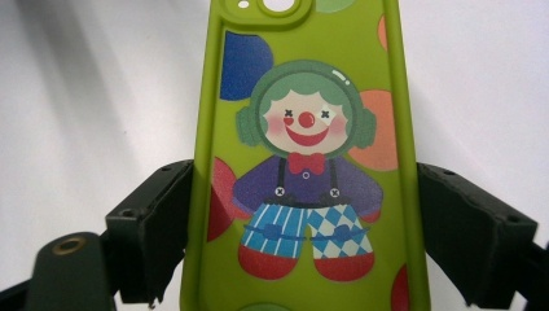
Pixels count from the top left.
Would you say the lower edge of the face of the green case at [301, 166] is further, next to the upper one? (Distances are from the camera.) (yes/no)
No.
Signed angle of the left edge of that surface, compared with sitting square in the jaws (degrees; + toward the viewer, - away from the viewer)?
-2
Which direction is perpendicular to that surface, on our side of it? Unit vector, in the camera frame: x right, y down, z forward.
x=-0.02, y=-0.28, z=-0.96
